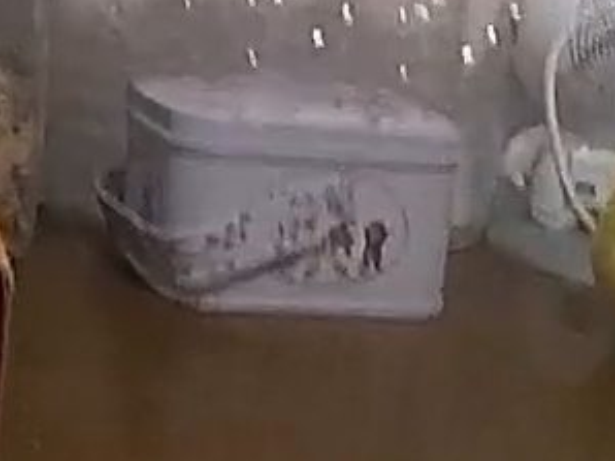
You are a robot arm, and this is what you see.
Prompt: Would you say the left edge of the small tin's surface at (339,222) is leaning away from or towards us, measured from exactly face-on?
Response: towards

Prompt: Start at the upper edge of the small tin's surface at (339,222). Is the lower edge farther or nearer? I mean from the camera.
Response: farther

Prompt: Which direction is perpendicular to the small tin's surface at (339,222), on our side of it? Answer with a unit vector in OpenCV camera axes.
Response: x=0.40, y=0.20, z=-0.89

